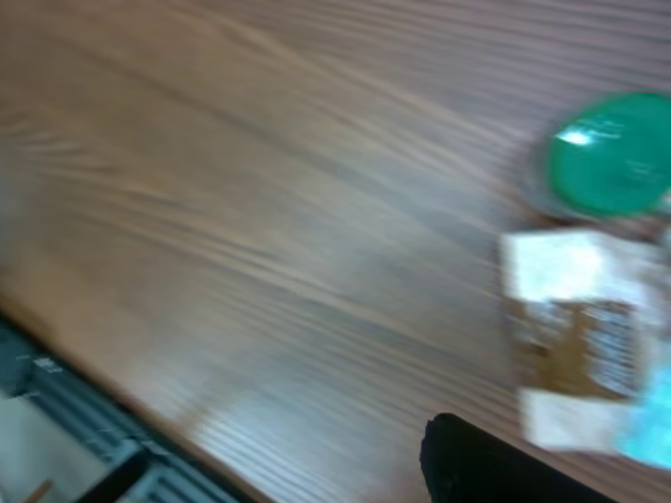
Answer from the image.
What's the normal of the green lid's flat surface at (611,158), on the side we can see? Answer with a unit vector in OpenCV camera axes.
(-0.13, 0.16, -0.98)
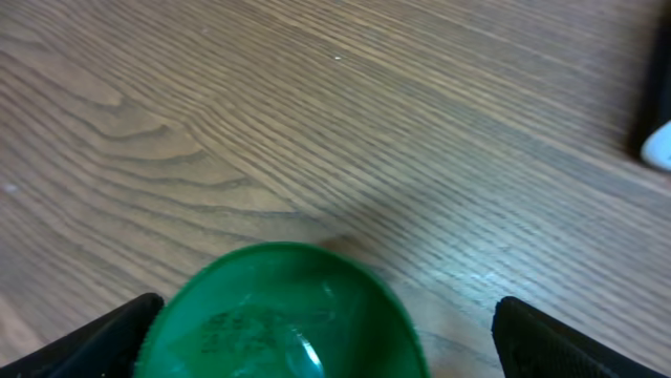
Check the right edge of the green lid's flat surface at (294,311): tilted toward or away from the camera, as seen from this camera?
Toward
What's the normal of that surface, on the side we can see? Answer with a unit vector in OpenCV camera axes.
(-0.12, -0.25, -0.96)
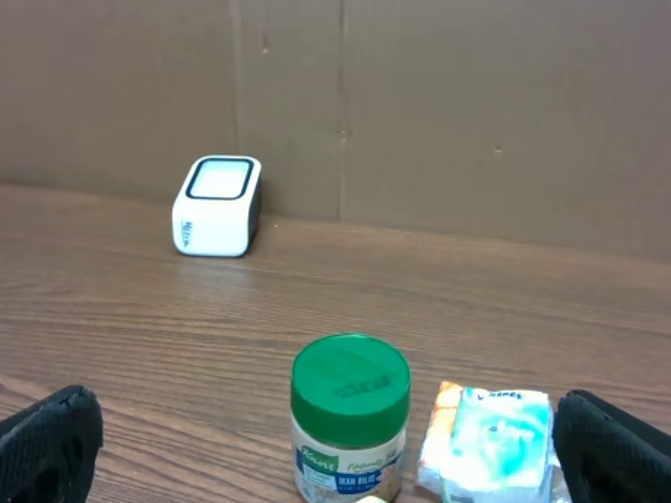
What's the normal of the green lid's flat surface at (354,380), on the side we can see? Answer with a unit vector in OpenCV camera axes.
(0.03, -0.82, -0.57)
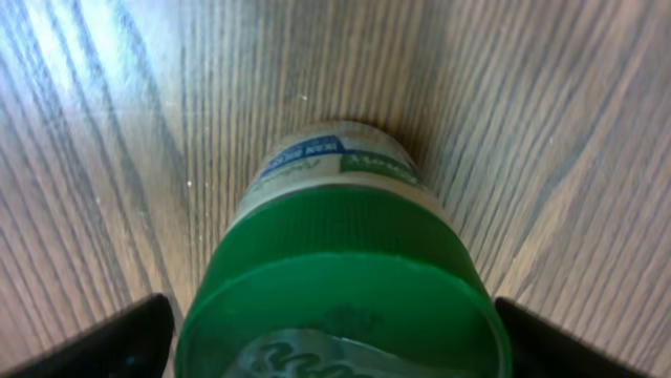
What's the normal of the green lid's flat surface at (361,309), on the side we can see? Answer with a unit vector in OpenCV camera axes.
(0.04, 0.35, -0.93)
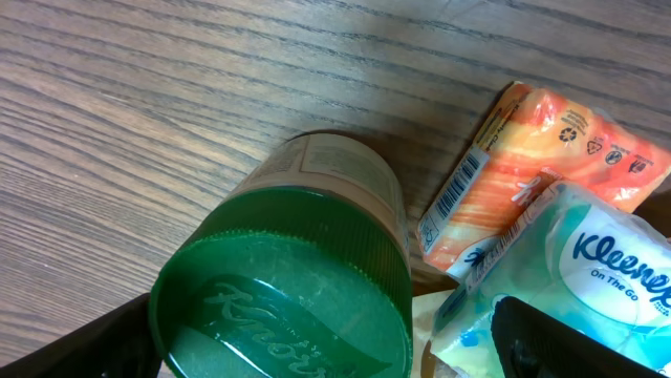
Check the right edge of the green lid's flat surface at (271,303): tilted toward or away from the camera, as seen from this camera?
Toward
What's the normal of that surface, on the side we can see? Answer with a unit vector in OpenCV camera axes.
(-0.14, 0.41, -0.90)
